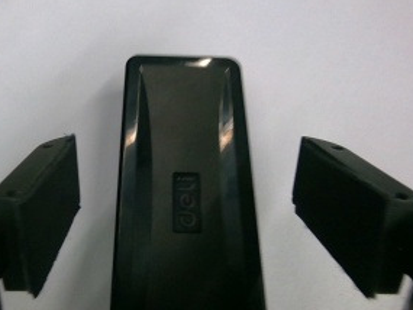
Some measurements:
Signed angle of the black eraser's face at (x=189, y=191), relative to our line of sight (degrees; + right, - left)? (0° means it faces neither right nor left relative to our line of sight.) 7
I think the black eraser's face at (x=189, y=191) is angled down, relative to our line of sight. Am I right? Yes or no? no
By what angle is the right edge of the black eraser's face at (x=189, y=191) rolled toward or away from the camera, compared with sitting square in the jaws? away from the camera by 2 degrees
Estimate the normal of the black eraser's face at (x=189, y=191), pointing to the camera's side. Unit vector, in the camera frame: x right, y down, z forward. x=0.16, y=-0.32, z=-0.93
